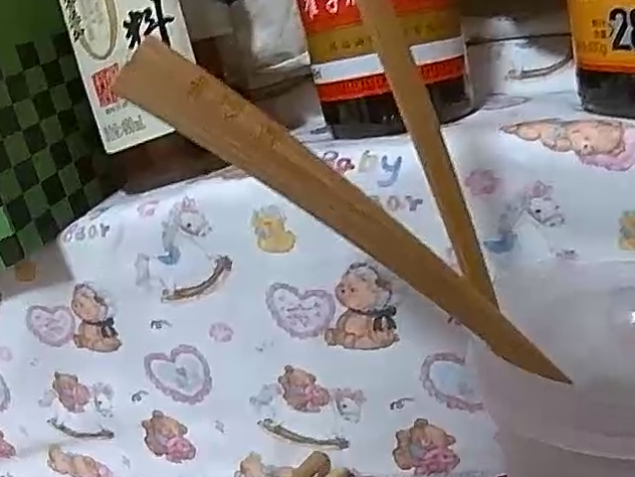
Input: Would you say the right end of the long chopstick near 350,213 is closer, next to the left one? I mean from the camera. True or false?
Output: false
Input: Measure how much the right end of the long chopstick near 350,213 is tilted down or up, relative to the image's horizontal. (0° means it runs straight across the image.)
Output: 37° down
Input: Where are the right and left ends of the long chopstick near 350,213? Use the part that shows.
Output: 561,385 and 129,60
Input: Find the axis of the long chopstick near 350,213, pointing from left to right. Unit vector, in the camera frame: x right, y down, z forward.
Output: (0.77, 0.57, 0.28)
